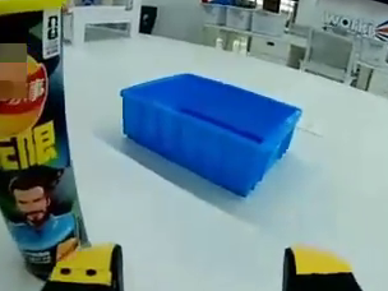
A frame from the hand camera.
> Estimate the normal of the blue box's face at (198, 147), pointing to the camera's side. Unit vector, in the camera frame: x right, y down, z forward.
[-0.59, 0.38, -0.71]
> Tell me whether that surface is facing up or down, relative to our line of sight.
down
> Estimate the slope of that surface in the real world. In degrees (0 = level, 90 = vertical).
88 deg
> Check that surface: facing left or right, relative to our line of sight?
left
